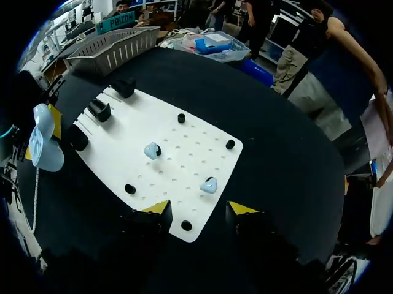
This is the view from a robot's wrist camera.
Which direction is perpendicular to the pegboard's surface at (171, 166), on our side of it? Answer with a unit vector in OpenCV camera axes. (0.11, -0.41, -0.90)
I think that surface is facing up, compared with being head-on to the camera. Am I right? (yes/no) Yes
